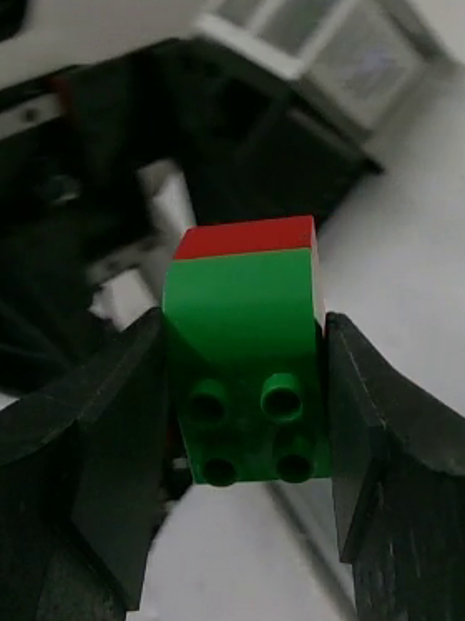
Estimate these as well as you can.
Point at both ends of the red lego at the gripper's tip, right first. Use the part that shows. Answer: [314, 231] and [171, 245]
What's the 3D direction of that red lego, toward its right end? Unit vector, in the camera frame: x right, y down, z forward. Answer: [0.99, -0.09, -0.07]
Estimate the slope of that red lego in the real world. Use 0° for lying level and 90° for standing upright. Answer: 36 degrees
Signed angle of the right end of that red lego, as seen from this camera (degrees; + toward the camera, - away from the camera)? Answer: 3
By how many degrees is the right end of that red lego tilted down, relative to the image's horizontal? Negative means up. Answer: -5
